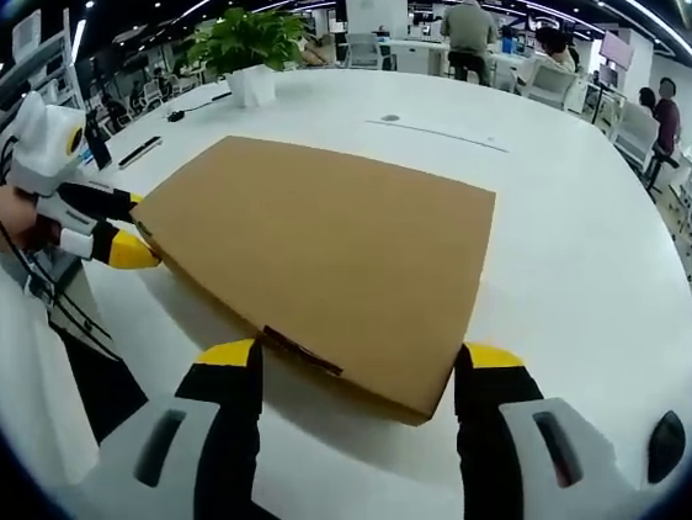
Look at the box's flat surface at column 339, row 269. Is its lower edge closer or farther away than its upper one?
Closer
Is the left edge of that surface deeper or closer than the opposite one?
Deeper
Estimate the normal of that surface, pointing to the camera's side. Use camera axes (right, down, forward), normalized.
[-0.11, -0.59, -0.80]
